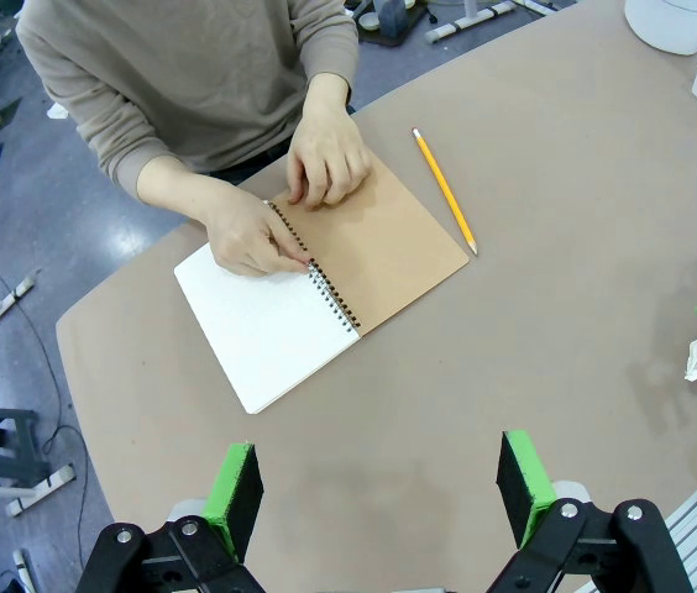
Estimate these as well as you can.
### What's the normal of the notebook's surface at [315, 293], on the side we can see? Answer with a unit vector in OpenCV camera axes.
(-0.20, -0.33, -0.92)

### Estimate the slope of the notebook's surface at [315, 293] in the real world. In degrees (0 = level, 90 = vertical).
1 degree.

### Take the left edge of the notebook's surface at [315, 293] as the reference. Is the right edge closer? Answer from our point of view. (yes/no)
Yes.

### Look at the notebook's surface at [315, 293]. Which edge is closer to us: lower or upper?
The lower edge.

